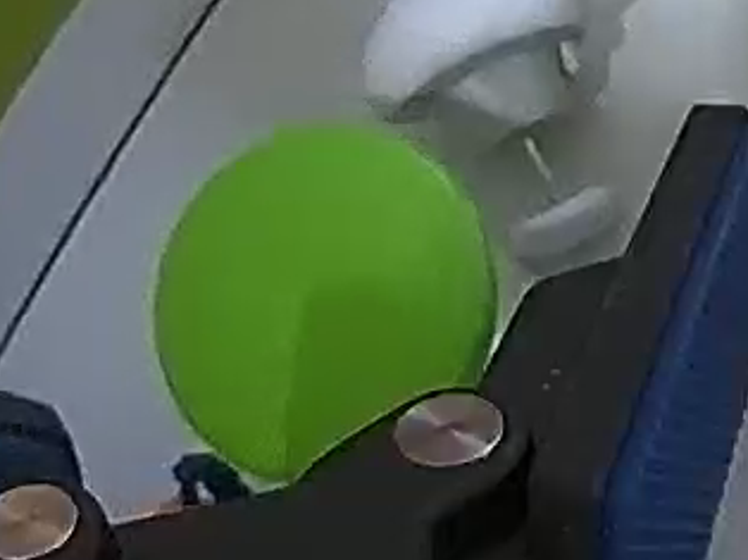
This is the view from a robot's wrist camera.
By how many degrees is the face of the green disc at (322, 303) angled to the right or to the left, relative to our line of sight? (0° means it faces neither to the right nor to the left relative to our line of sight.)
25° left
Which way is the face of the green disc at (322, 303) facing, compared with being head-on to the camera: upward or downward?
up
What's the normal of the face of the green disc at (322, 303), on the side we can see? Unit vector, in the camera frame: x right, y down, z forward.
(-0.38, -0.29, -0.88)
